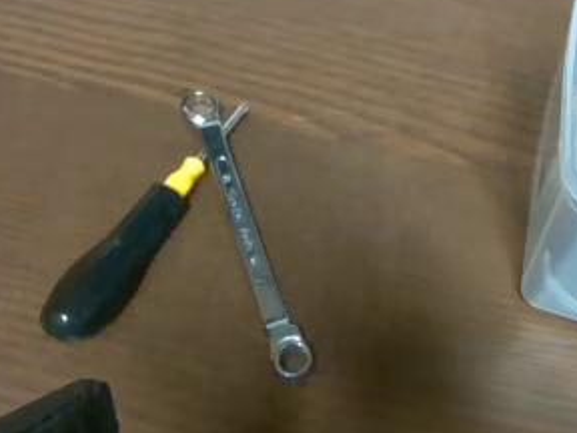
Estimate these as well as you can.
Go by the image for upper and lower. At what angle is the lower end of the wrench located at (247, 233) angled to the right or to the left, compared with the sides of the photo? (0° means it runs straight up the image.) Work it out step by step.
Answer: Ends: lower (297, 377); upper (197, 89)
Result: 19 degrees to the right
